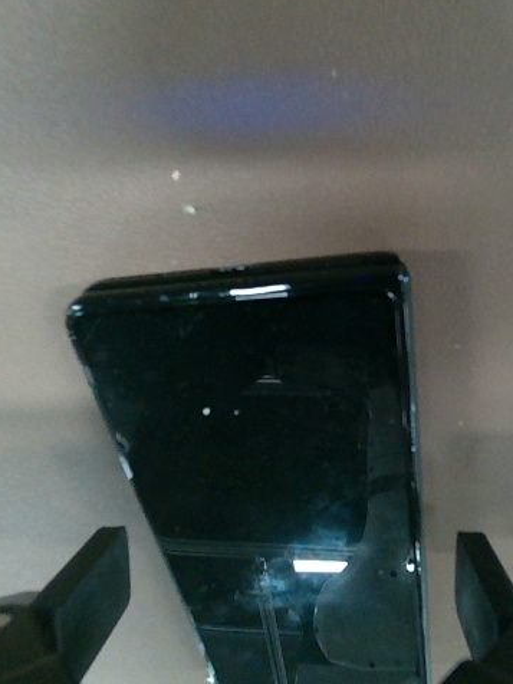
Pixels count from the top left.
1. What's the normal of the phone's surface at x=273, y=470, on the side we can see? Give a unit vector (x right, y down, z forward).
x=-0.17, y=0.51, z=-0.84
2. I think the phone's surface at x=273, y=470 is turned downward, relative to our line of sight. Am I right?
Yes
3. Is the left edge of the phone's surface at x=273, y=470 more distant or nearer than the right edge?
More distant
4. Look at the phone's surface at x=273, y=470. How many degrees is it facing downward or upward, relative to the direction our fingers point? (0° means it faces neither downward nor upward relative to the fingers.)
24° down
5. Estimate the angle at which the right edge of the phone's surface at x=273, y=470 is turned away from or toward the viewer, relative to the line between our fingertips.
4° toward
